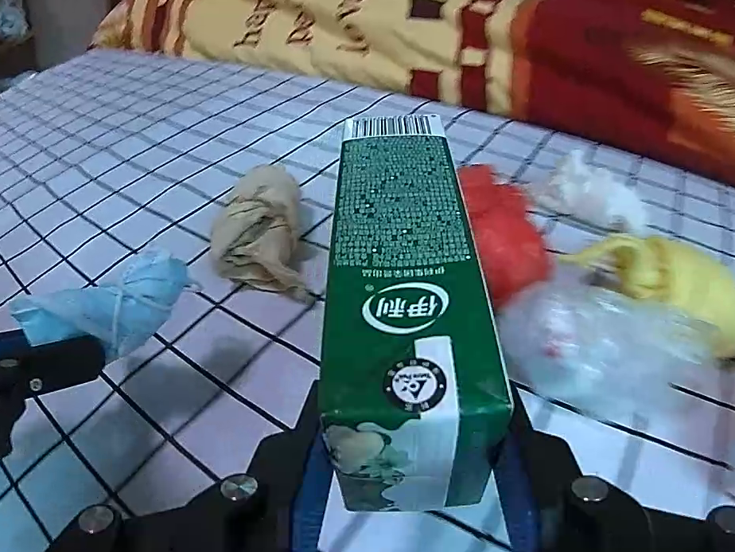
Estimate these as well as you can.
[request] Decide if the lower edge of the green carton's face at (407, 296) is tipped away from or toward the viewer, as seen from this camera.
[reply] Toward.
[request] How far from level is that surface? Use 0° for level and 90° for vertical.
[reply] 4°.
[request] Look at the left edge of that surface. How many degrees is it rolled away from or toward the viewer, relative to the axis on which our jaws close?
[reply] Away by 1°.
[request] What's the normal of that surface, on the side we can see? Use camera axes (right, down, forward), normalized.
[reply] x=-0.08, y=-0.73, z=-0.68
